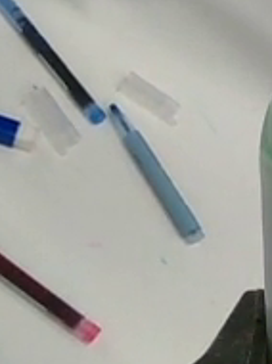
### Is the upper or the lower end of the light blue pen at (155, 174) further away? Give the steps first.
Ends: lower (198, 241); upper (110, 105)
Axis, upper to lower (right, down, forward): x=0.48, y=0.78, z=-0.39
Result: Upper.

